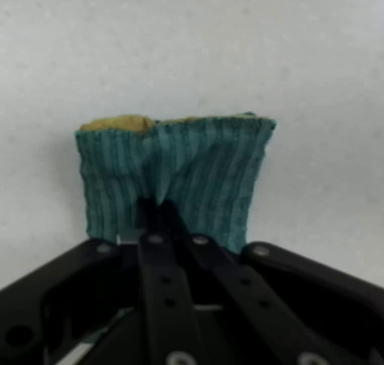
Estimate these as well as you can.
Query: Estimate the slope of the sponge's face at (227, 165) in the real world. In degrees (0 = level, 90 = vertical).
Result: 12 deg
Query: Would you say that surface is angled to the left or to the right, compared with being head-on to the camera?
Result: right
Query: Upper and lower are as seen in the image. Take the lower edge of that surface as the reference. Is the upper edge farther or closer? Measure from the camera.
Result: closer
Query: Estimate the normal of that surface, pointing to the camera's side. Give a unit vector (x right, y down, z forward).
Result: [0.18, 0.38, -0.91]
